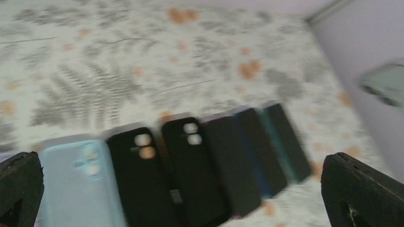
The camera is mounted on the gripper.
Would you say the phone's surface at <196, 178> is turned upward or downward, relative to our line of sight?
up
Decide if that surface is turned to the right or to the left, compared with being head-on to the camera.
right
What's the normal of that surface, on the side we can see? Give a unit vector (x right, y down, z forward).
[0.63, -0.37, -0.68]
